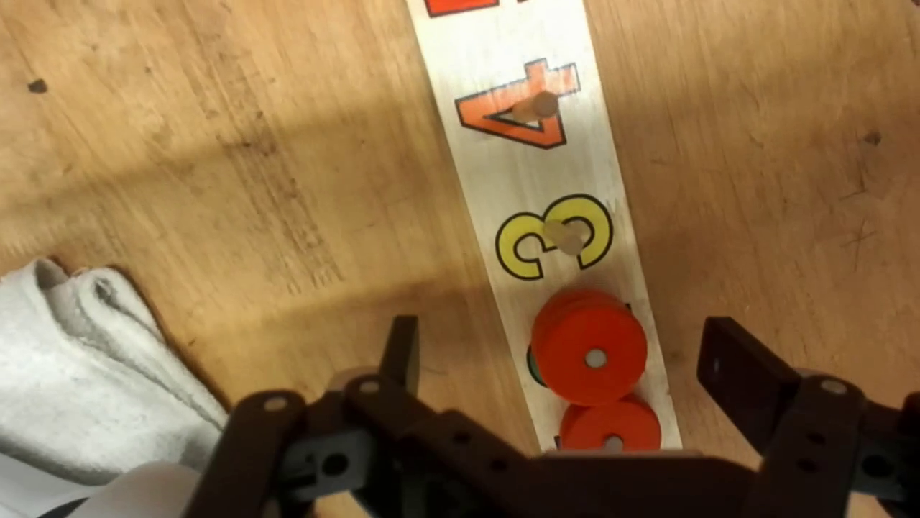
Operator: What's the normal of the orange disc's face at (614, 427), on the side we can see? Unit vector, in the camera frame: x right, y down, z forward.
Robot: [-0.04, 0.20, -0.98]
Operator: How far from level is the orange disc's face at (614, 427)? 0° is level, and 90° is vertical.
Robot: 3°
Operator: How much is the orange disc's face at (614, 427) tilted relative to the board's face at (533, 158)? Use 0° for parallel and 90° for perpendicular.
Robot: 4°
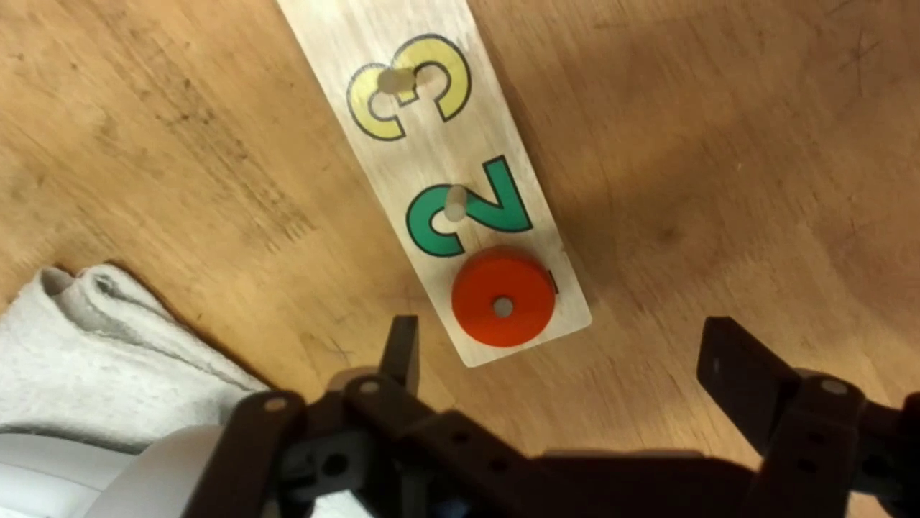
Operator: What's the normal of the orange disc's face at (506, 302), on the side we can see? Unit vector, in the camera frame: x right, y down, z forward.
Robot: [-0.11, 0.40, -0.91]
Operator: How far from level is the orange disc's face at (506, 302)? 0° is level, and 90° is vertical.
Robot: 4°
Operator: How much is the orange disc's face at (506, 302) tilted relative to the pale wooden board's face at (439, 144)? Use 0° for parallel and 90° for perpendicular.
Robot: 3°
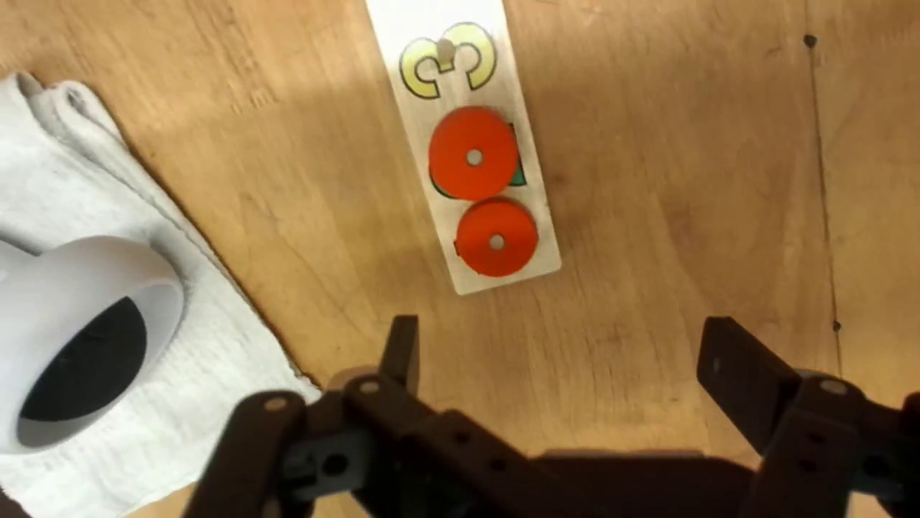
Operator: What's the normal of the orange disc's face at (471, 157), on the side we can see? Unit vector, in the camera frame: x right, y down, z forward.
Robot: [-0.01, 0.32, -0.95]
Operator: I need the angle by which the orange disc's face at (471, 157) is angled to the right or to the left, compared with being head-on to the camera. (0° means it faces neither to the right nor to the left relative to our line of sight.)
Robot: 0°
